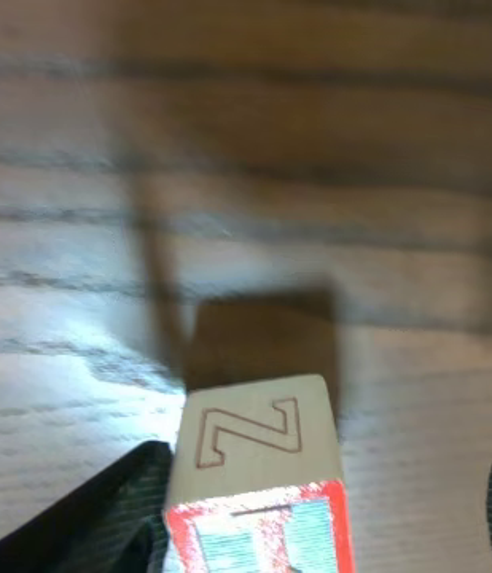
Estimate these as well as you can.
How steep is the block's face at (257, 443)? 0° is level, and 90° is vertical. 84°
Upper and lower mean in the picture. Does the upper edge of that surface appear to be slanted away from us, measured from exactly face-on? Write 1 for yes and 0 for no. 1
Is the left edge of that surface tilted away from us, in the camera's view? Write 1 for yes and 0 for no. 1
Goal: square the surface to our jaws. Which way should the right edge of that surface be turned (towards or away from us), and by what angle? turn it away from us by 3°
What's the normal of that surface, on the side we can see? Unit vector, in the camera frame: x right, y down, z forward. x=-0.13, y=-0.85, z=-0.51
